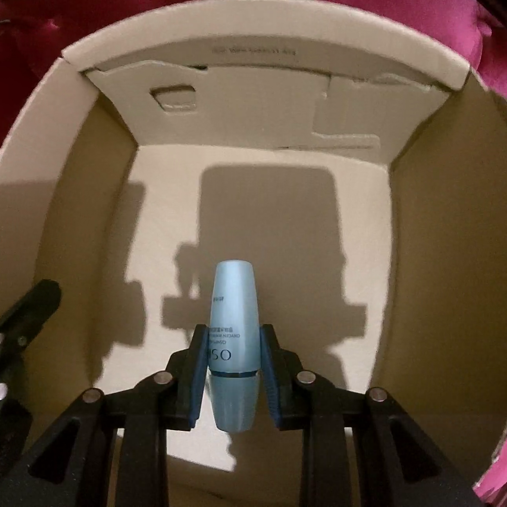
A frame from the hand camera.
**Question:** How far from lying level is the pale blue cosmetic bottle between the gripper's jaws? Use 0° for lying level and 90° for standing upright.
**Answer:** 7 degrees.

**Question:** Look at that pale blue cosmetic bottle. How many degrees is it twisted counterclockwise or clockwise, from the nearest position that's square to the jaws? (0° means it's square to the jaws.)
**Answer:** 0 degrees.

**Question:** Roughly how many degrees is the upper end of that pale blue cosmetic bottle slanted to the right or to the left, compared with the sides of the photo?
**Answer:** 0 degrees.

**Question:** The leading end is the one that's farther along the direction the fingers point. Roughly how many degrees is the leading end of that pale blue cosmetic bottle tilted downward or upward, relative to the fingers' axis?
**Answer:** Upward by 61 degrees.

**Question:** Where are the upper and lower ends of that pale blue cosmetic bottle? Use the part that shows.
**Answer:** (234,260) and (234,434)

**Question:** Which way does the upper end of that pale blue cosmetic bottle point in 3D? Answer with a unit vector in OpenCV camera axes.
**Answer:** x=-0.02, y=-0.95, z=0.31

